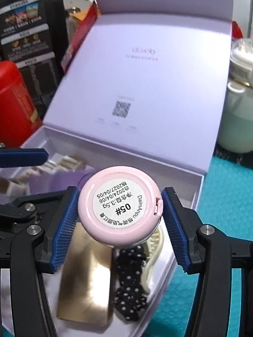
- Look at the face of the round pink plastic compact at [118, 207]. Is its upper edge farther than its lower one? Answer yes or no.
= Yes
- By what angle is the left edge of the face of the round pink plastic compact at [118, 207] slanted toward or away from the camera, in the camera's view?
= 7° away from the camera
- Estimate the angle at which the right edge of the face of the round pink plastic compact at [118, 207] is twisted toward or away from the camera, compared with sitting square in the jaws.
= 6° toward the camera
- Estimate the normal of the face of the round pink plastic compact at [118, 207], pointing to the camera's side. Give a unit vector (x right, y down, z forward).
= [-0.08, -0.48, -0.87]
